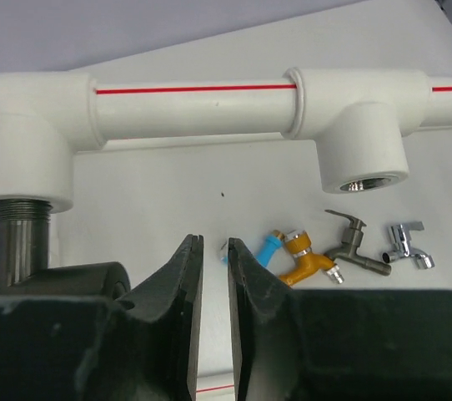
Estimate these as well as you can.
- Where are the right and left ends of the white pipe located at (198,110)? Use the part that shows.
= (296,106) and (97,115)
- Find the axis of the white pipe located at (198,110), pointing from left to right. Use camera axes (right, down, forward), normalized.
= [0.99, -0.07, 0.12]
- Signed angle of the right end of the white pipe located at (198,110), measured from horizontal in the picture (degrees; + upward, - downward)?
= 3
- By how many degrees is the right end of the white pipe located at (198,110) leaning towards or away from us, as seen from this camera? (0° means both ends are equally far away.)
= 3° away
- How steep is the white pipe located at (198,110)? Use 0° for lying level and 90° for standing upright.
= 1°
